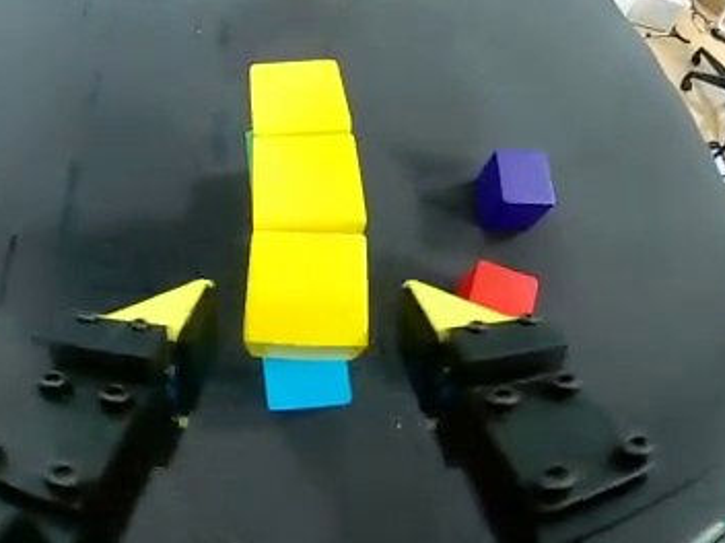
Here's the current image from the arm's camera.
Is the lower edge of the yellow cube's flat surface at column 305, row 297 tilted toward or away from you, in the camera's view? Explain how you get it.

Normal (right, down, forward): (0.14, -0.29, -0.95)
Result: toward

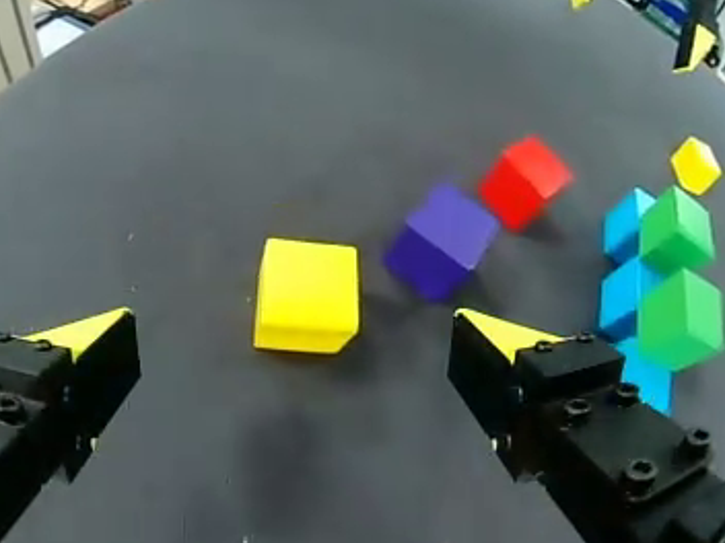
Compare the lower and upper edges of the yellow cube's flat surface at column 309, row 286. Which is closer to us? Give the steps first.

Normal (right, down, forward): (0.27, -0.41, -0.87)
Result: lower

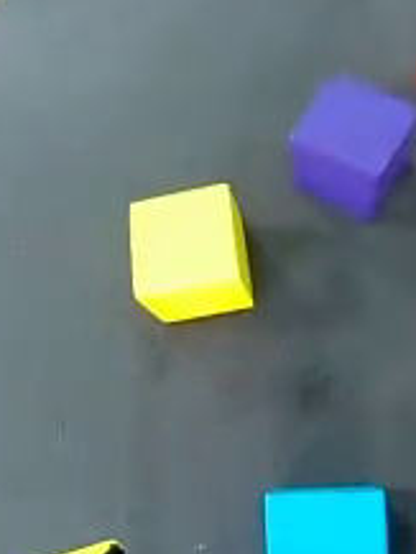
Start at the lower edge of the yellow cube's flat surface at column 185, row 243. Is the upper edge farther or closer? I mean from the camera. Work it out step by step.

Normal (right, down, forward): (-0.21, -0.32, -0.92)
Result: farther

